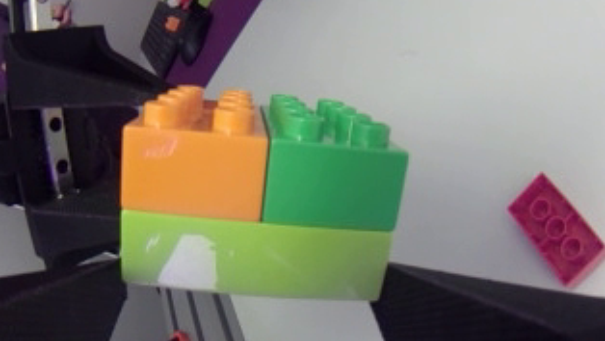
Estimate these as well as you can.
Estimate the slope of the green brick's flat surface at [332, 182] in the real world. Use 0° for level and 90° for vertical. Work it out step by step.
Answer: Normal (right, down, forward): [0.13, 0.21, -0.97]
Up: [-0.73, -0.34, -0.59]
Result: 66 degrees
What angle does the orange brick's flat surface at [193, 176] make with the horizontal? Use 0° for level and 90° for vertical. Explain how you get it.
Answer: Normal (right, down, forward): [0.11, 0.20, -0.97]
Up: [-0.73, -0.34, -0.59]
Result: 65 degrees
